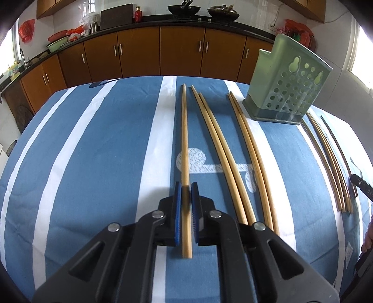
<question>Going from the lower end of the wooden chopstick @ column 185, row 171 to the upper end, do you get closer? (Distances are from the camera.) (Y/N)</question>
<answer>N</answer>
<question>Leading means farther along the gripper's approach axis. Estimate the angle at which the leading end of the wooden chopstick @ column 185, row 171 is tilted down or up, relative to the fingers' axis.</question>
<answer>35° up</answer>
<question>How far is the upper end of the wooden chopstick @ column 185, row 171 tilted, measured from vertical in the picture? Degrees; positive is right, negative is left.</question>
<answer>-1</answer>
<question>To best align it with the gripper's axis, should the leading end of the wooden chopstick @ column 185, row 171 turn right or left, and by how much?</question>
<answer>turn it 1° right</answer>
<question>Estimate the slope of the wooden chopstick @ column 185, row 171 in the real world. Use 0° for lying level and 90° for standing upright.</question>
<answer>2°</answer>
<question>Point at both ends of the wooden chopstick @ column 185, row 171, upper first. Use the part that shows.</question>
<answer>column 183, row 83 and column 186, row 258</answer>
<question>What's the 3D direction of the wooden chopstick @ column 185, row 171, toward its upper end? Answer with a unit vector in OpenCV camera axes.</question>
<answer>x=-0.02, y=-0.77, z=0.64</answer>
